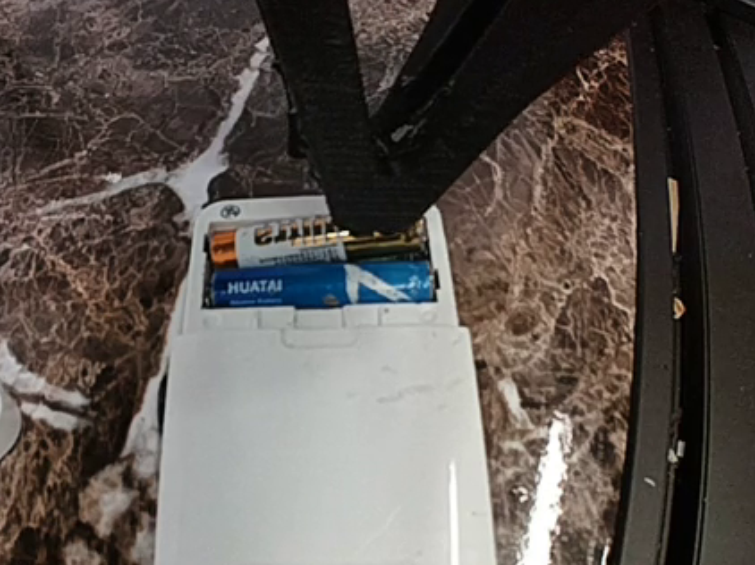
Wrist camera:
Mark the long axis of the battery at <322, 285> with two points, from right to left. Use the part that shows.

<433, 282> and <211, 290>

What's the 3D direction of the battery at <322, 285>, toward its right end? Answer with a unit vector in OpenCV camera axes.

x=1.00, y=-0.03, z=0.06

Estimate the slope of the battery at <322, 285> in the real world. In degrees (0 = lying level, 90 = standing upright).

1°

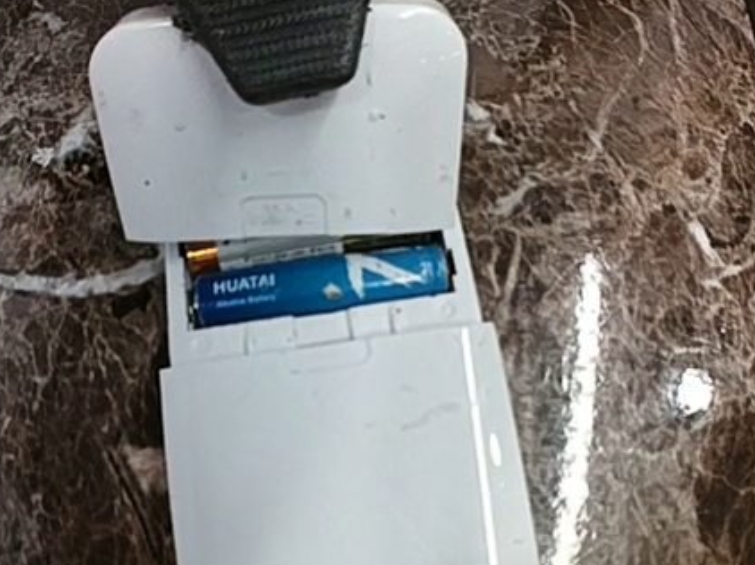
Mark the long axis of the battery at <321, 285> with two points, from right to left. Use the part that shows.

<449, 266> and <193, 305>

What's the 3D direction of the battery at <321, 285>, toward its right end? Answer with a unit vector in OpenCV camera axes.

x=0.99, y=-0.14, z=0.02

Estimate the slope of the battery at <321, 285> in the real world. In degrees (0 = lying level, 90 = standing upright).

2°

